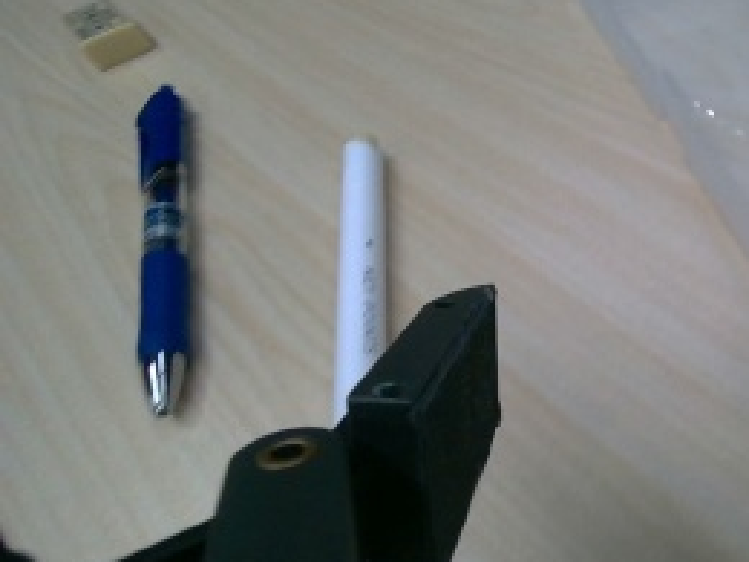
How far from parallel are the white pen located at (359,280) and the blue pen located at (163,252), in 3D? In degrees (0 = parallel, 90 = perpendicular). 12 degrees
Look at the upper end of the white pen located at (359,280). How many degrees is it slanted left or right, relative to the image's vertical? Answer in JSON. {"direction": "right", "degrees": 2}
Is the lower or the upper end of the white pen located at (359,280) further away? the upper end
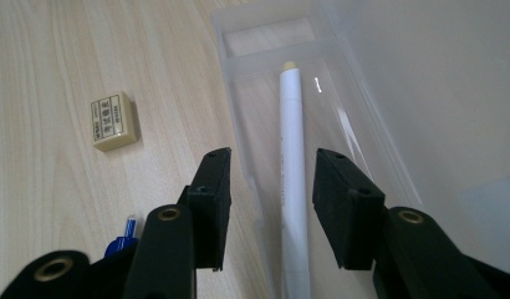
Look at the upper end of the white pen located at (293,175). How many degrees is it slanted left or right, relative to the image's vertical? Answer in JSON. {"direction": "left", "degrees": 2}
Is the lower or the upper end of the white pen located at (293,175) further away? the upper end
